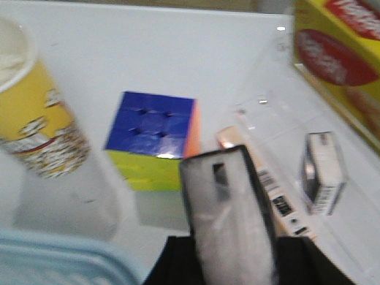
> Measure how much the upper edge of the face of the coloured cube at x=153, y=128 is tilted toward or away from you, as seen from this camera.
36° away
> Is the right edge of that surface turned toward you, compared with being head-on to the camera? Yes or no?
Yes
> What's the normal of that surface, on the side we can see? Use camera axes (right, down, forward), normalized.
[-0.09, -0.55, -0.83]
